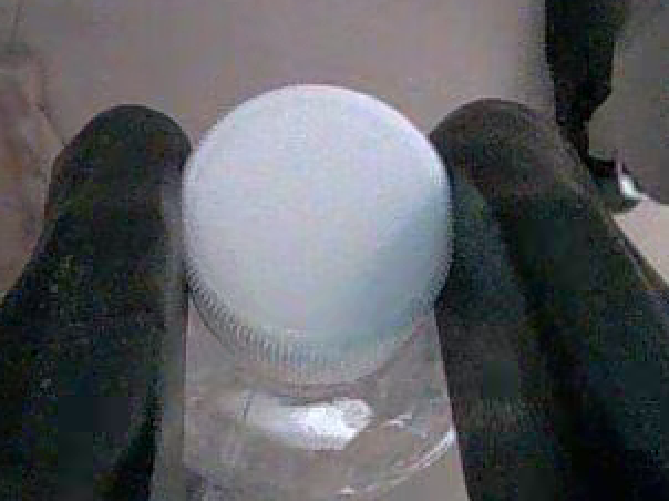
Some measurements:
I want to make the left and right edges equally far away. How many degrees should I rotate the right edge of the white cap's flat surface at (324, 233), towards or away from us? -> turn it 6° towards us
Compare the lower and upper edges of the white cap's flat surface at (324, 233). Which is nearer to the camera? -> lower
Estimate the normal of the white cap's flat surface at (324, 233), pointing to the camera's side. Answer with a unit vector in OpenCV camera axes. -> (0.11, -0.19, -0.97)
